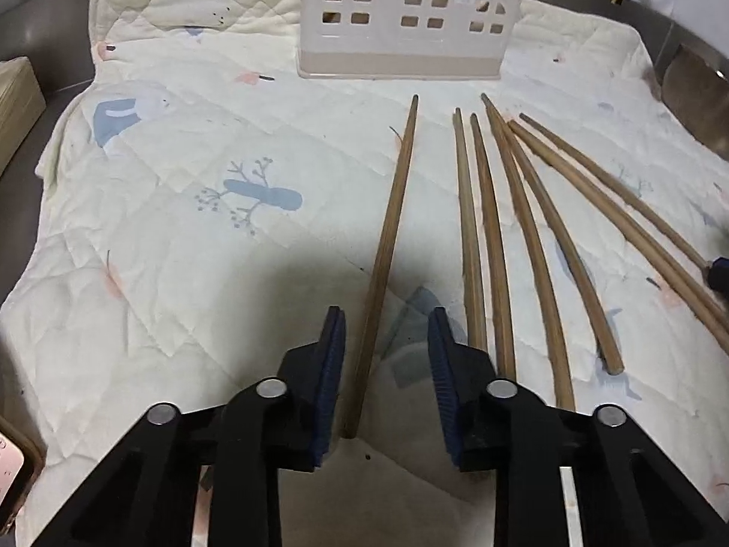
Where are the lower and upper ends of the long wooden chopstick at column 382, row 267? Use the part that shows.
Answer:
column 348, row 438 and column 416, row 95
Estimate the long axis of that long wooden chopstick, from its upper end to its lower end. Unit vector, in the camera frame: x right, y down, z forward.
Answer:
(-0.19, 0.82, -0.54)
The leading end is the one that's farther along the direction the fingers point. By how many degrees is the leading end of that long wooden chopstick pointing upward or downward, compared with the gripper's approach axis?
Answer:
up by 33 degrees
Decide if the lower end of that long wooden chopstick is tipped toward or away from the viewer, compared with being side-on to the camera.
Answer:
toward
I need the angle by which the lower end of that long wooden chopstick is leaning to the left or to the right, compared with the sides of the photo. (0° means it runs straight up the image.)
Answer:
left by 11 degrees
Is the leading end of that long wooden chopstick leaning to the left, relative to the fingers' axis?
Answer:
no
